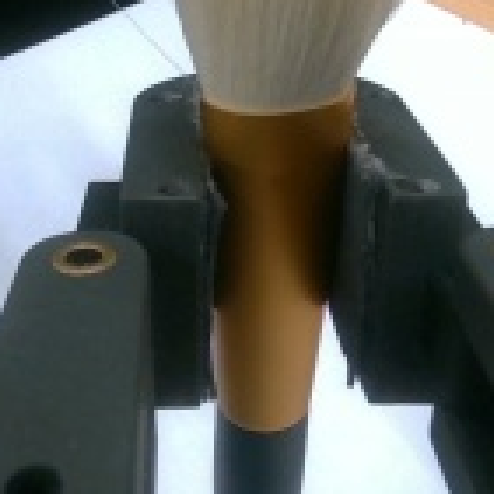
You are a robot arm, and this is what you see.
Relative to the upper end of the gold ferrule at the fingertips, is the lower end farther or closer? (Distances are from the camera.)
Farther.
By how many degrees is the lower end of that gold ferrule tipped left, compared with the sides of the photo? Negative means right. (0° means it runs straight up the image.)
4
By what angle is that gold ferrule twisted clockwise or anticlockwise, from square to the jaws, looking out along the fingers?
1° clockwise.
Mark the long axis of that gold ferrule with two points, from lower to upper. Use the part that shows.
(258,430) and (282,92)
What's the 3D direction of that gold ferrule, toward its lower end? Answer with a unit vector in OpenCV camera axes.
x=-0.05, y=0.84, z=0.55
